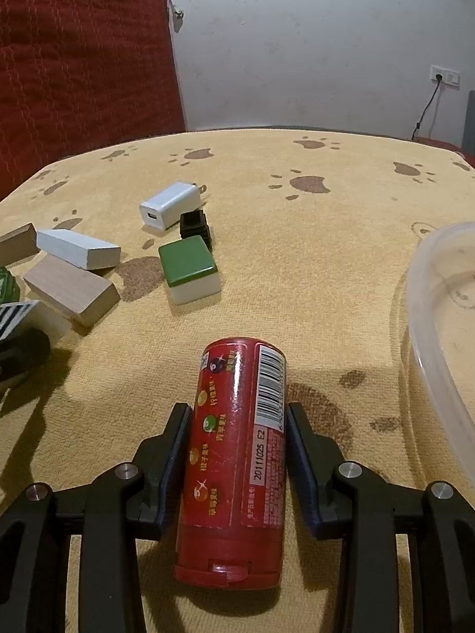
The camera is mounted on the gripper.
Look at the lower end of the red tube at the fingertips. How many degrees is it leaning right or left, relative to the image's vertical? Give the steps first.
Ends: lower (222,588); upper (248,338)
Result: left by 6°

